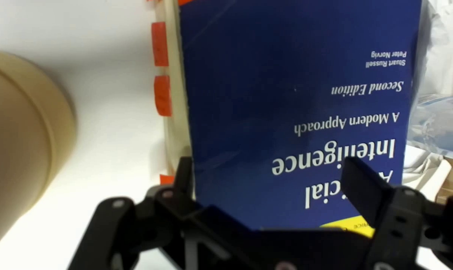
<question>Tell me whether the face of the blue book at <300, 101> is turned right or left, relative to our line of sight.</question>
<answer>Right.</answer>
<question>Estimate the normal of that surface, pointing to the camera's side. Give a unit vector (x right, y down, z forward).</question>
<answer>[0.32, 0.21, -0.92]</answer>
